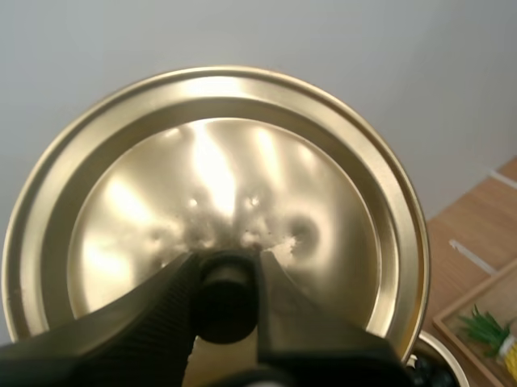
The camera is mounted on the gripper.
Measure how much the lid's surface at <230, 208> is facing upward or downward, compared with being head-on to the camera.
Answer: 5 degrees downward.
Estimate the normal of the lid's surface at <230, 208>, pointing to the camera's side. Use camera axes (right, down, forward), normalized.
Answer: (0.03, 0.04, -1.00)
